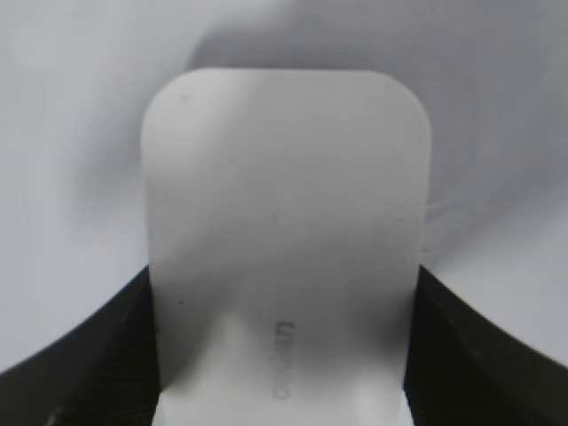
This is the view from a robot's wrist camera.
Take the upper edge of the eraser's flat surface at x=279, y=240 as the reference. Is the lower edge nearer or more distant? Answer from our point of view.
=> More distant.
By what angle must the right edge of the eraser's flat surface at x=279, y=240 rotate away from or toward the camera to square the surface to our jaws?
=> Turn it away from the camera by 2 degrees.
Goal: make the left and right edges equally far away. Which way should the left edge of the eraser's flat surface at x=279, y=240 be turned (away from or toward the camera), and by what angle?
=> Turn it toward the camera by 1 degree.
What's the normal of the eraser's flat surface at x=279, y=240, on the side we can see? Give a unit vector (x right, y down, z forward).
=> [-0.01, 0.27, -0.96]
